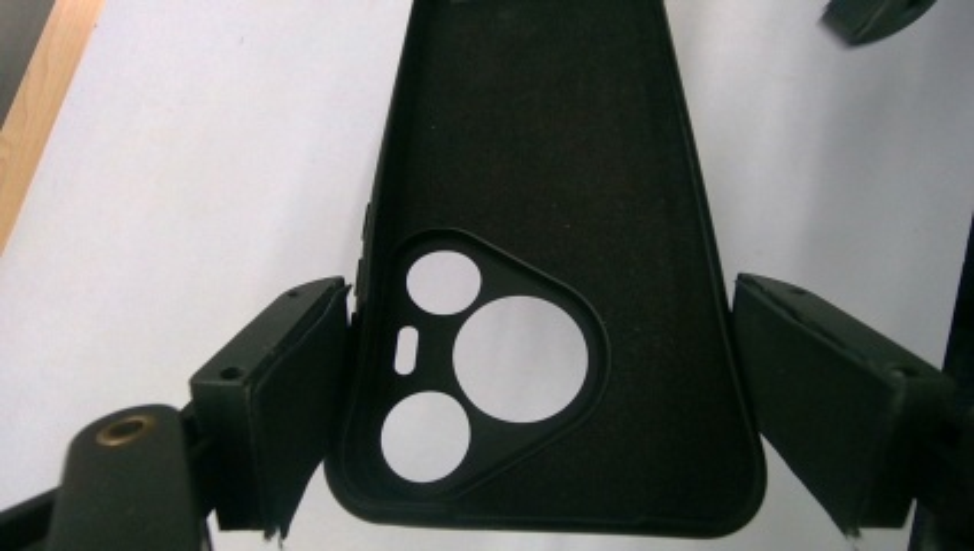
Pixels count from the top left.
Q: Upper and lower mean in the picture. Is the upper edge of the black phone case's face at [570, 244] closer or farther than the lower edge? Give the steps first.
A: Normal (right, down, forward): (-0.10, -0.47, -0.88)
Result: Farther
